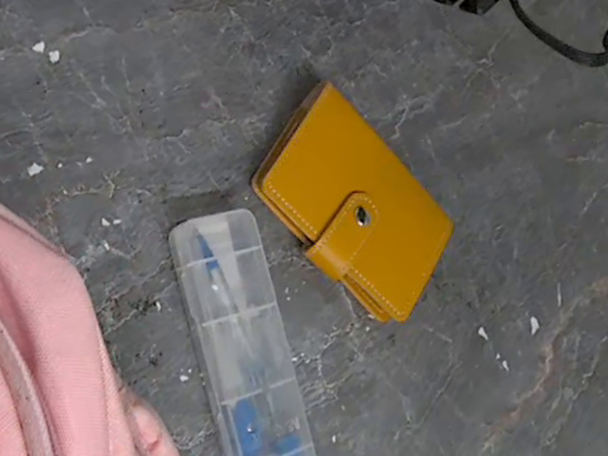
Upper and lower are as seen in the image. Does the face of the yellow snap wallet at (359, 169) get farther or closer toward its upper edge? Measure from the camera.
farther
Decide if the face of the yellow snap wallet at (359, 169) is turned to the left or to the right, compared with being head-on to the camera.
to the right
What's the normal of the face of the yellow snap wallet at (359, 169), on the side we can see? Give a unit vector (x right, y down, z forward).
(0.52, -0.23, -0.83)
